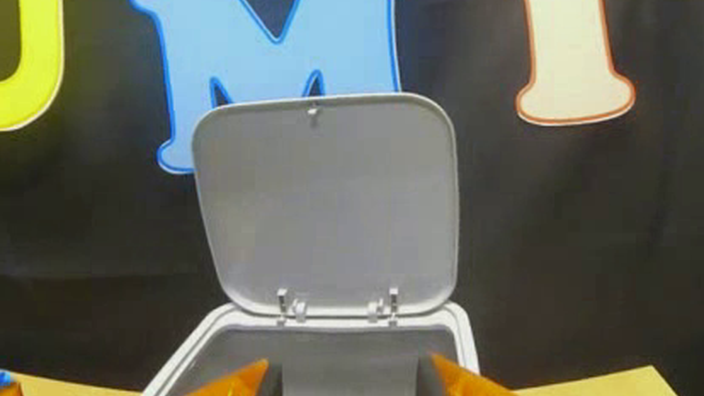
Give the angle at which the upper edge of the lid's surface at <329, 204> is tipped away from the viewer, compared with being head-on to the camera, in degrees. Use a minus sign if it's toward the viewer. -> -23
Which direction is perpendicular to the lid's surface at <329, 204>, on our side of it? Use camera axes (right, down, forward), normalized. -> x=-0.08, y=0.38, z=-0.92
